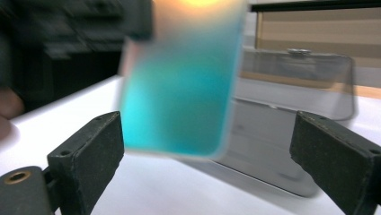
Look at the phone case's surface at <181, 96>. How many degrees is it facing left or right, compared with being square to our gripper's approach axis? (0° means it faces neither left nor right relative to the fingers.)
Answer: left by 2 deg
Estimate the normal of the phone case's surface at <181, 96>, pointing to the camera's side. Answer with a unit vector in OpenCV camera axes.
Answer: (-0.03, 0.03, -1.00)
